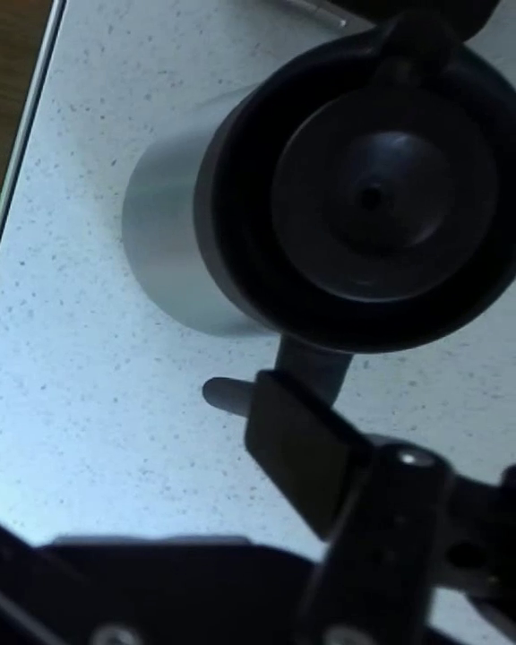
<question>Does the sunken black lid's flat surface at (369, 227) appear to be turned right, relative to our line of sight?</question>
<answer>Yes.</answer>
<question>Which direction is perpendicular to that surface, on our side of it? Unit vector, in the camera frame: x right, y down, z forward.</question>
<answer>x=0.31, y=0.10, z=-0.95</answer>
